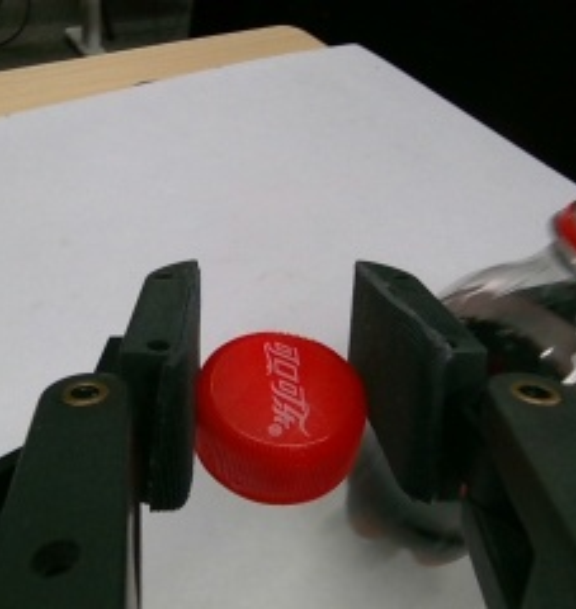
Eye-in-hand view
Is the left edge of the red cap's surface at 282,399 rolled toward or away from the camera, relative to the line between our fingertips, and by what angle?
Toward the camera by 6 degrees
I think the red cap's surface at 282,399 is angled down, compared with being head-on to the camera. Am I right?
No
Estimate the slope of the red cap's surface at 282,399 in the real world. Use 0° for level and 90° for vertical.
7 degrees
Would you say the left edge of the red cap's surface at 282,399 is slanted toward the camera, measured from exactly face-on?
Yes
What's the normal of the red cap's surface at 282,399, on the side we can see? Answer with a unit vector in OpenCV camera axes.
(0.17, -0.72, -0.68)
